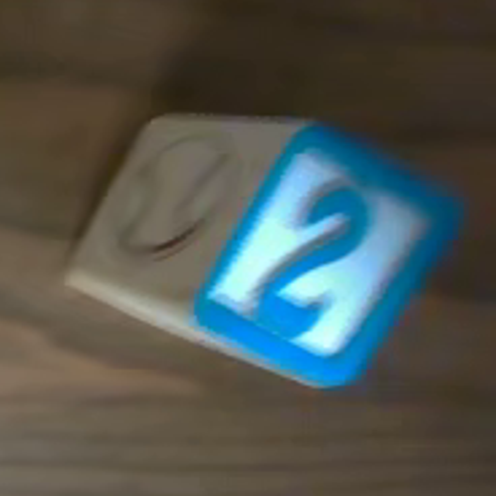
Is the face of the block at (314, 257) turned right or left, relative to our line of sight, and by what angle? 43° right
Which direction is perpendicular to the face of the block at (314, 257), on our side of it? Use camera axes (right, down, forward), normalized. [0.63, 0.18, -0.76]
